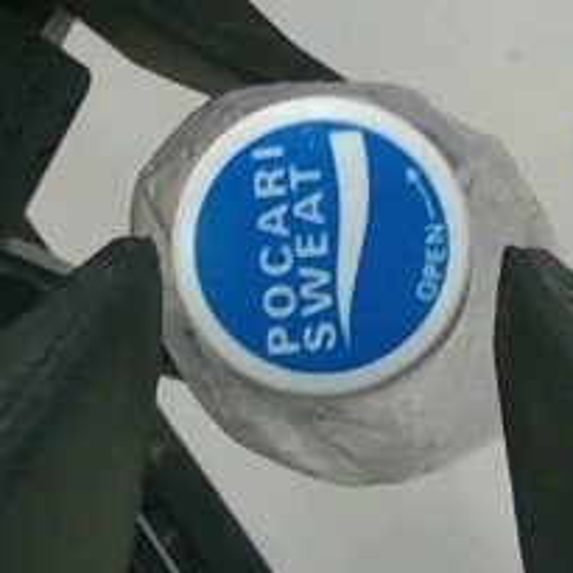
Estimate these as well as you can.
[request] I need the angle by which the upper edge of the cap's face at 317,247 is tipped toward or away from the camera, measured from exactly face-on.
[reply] 3° away.
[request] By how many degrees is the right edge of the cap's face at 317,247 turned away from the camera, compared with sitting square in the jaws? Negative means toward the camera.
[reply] -4
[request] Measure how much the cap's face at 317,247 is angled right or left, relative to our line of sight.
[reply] 6° left.
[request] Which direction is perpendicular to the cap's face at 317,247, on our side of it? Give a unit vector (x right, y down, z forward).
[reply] x=-0.12, y=-0.02, z=-0.99
